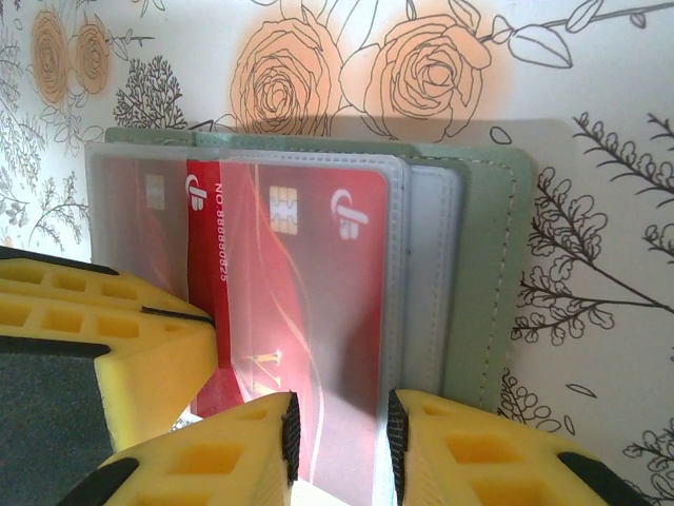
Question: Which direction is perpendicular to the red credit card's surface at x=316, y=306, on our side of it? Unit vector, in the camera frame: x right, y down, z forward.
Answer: [-0.55, 0.21, -0.81]

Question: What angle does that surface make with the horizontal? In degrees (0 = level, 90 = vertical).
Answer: 3 deg

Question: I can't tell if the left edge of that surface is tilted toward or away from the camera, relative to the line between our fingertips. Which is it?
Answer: away from the camera

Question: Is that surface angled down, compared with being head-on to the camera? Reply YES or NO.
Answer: YES

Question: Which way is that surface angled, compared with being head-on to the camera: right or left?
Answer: left

